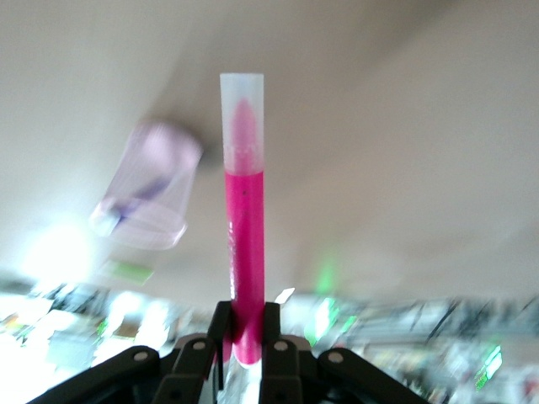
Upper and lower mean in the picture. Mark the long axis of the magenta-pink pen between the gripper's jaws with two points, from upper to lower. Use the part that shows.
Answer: (241, 73) and (250, 364)
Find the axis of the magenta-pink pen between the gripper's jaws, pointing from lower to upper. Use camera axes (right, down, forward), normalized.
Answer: x=-0.01, y=-0.95, z=-0.31
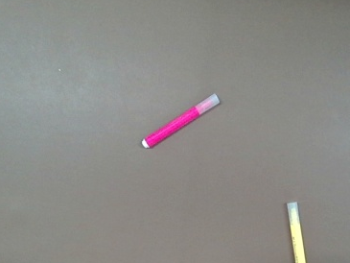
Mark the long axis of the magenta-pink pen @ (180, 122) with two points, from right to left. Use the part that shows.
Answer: (218, 97) and (143, 146)
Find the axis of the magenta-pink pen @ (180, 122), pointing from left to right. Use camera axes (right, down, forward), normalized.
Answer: x=0.85, y=-0.53, z=0.00
